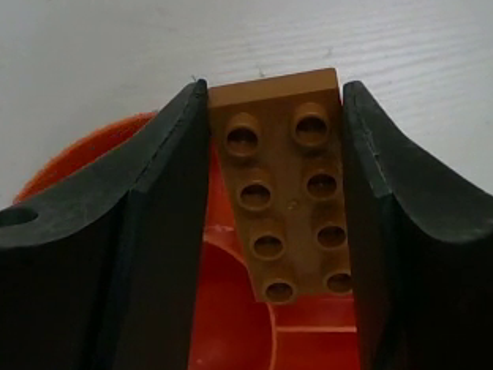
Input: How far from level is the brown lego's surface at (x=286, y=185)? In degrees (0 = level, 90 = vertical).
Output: 42°
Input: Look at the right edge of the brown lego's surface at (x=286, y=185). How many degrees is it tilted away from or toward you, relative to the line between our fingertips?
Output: Away by 2°
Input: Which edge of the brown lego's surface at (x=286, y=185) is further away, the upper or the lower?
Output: Lower
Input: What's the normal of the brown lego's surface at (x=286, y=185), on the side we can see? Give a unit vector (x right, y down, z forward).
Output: x=-0.04, y=0.63, z=-0.78
